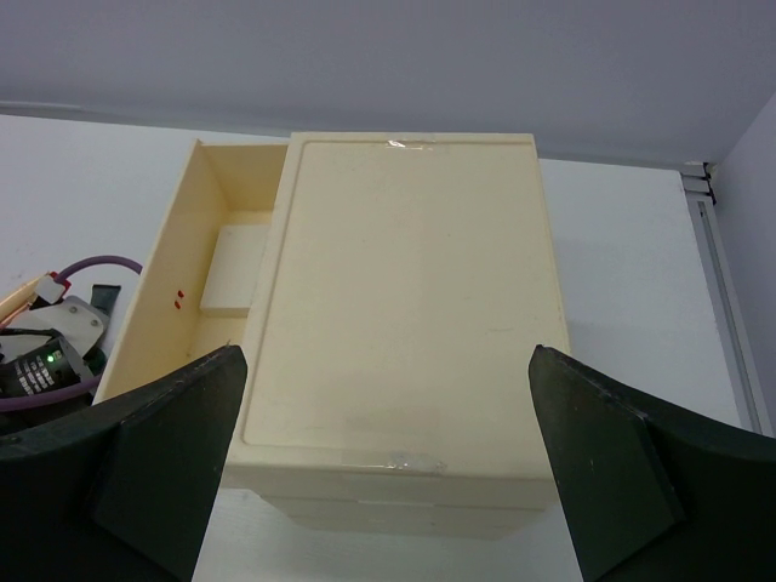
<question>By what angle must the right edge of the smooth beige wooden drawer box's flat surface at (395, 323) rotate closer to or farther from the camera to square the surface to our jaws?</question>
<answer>turn it 2 deg farther from the camera</answer>
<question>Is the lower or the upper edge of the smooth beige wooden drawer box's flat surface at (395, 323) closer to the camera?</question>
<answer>the lower edge</answer>
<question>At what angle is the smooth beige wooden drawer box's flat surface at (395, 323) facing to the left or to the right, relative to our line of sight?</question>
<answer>2 deg to the left</answer>
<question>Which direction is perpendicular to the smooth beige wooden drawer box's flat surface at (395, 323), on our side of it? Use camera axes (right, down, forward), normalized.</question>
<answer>x=-0.04, y=-0.53, z=-0.84</answer>
